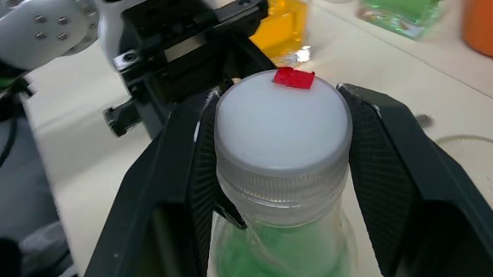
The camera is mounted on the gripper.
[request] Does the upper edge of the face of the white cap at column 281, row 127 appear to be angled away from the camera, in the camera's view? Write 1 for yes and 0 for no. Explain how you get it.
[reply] Normal (right, down, forward): (-0.06, -0.60, -0.80)
Result: 1
